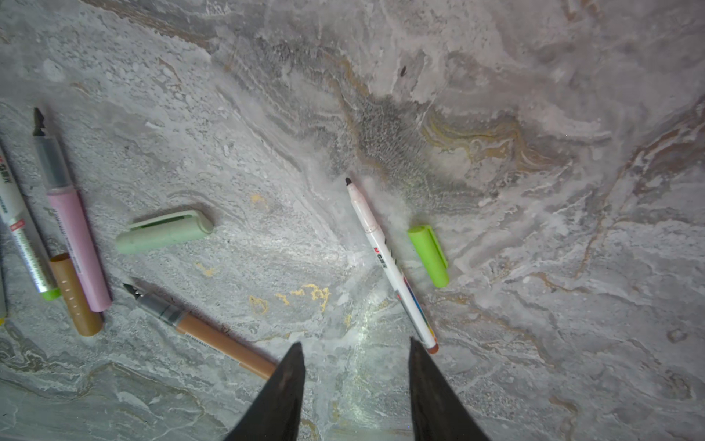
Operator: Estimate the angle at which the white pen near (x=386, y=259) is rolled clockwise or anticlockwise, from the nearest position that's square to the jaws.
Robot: anticlockwise by 28°
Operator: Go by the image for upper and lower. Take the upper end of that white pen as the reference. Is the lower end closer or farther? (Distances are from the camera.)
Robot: farther
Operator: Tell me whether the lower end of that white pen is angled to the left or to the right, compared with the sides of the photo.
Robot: right
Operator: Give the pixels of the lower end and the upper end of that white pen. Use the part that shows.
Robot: (x=434, y=352) and (x=345, y=178)
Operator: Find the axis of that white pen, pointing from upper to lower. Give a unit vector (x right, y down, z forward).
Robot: x=0.47, y=0.84, z=0.28
